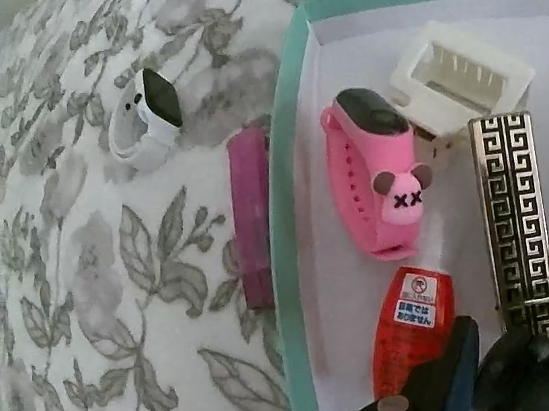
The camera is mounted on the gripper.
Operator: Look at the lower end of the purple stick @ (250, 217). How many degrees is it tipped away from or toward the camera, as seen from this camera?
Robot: toward by 22 degrees
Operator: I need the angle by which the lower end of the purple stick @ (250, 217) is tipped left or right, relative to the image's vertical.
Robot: right by 4 degrees
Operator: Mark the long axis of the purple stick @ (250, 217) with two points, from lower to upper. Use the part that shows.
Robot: (260, 310) and (249, 122)
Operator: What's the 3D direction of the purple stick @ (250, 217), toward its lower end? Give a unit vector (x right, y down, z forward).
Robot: x=0.08, y=0.92, z=-0.37
